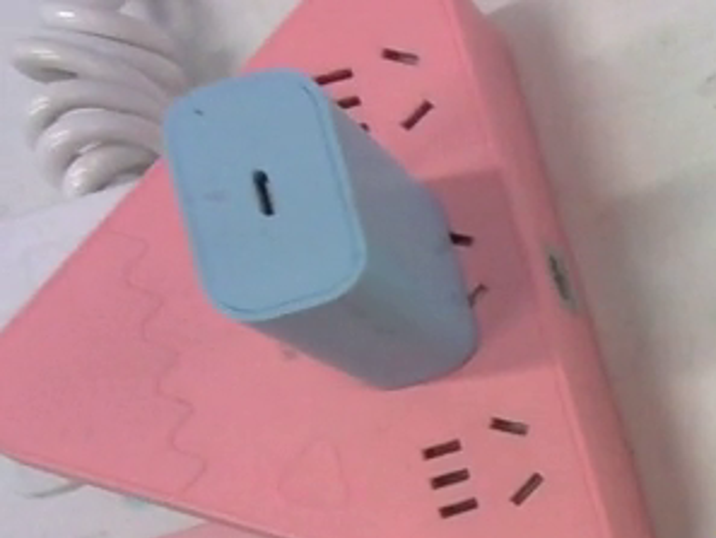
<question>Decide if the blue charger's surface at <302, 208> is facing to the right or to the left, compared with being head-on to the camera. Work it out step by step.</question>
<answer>Normal (right, down, forward): x=-0.47, y=-0.33, z=-0.82
Result: to the left</answer>
